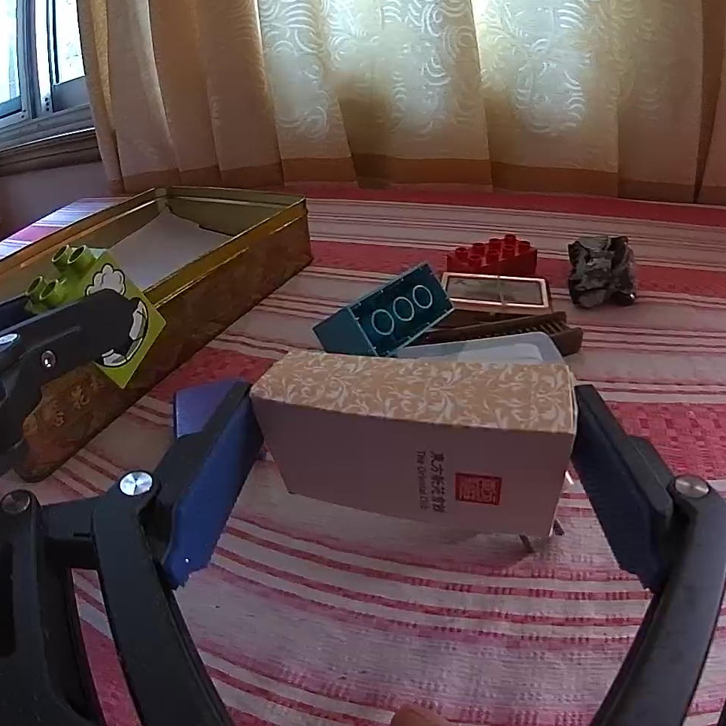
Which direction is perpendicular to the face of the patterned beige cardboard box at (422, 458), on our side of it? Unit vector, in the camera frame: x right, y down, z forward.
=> [-0.32, 0.54, -0.77]
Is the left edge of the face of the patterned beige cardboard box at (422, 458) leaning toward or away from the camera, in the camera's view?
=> away
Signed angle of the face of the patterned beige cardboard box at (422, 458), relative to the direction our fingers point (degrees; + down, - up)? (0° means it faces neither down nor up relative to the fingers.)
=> 8
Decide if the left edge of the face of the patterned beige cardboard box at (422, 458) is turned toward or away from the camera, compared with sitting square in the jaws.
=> away
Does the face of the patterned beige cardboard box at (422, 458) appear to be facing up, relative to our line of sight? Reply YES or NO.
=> NO
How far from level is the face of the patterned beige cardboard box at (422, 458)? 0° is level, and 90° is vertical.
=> 86 deg
